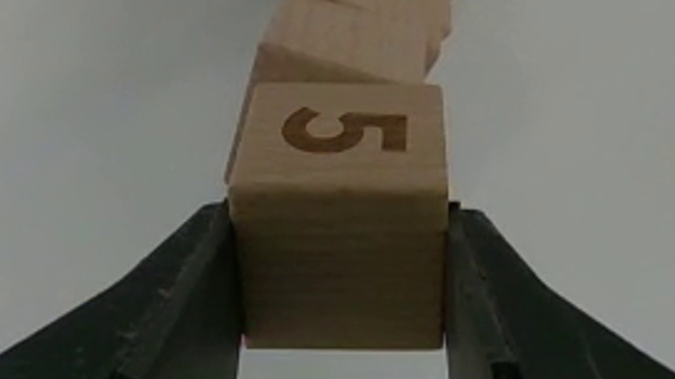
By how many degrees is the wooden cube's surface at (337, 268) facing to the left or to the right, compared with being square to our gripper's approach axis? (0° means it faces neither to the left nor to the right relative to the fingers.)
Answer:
2° left
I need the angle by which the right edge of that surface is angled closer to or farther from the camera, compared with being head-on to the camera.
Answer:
5° closer
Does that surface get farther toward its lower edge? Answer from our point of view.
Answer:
Yes
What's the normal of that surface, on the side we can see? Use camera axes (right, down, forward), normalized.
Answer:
(-0.07, 0.52, -0.85)
